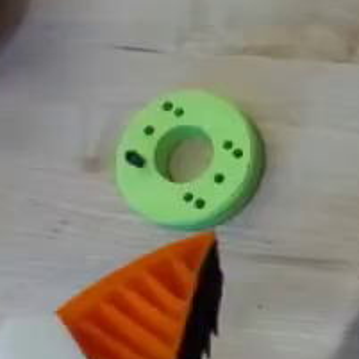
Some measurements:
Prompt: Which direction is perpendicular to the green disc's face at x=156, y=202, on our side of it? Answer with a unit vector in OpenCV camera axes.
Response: (-0.38, -0.29, -0.88)

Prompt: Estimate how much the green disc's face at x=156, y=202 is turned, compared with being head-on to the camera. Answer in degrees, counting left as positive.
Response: 25

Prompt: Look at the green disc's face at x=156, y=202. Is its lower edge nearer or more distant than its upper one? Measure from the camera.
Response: Nearer

